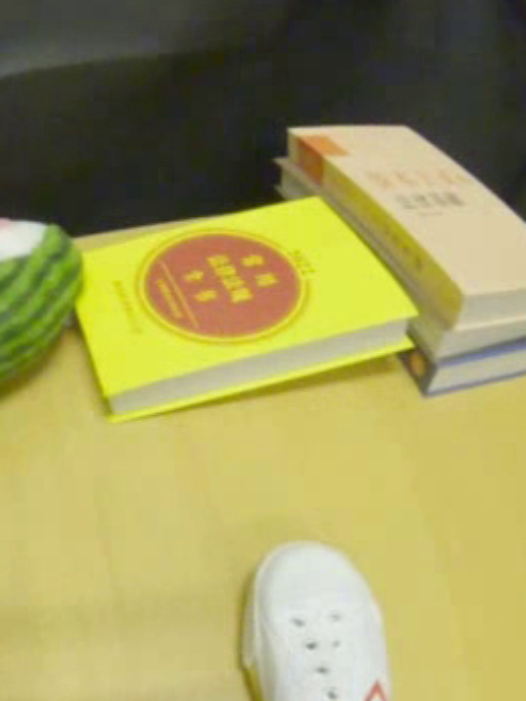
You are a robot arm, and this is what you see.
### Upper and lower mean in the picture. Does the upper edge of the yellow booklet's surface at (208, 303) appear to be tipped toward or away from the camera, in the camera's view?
away

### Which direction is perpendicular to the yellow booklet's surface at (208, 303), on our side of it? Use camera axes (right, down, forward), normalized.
x=0.03, y=-0.66, z=-0.75

